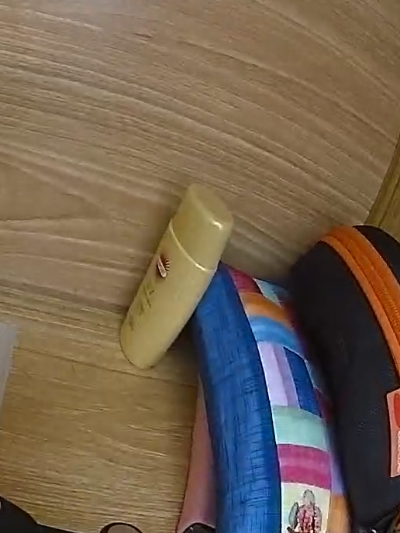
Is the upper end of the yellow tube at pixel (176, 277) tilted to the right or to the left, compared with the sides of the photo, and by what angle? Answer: to the right by 27 degrees
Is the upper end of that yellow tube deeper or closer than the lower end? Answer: closer
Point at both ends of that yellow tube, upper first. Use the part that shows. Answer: (216, 189) and (128, 362)
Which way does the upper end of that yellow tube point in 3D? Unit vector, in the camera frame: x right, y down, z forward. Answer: [0.46, -0.77, -0.44]
